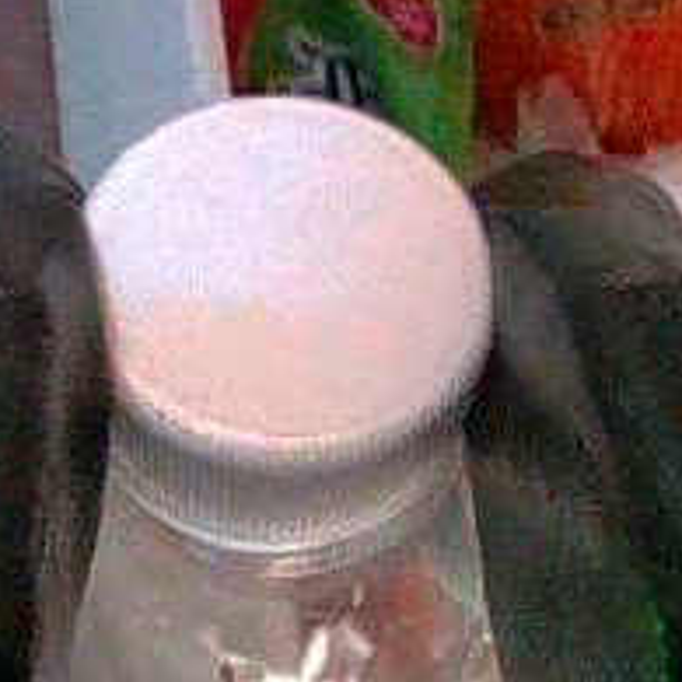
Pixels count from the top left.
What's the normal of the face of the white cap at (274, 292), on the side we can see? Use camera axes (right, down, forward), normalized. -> x=0.07, y=-0.38, z=-0.92
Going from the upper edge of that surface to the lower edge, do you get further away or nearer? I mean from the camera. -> Nearer
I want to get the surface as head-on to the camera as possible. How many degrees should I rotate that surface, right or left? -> Turn it left by 2°
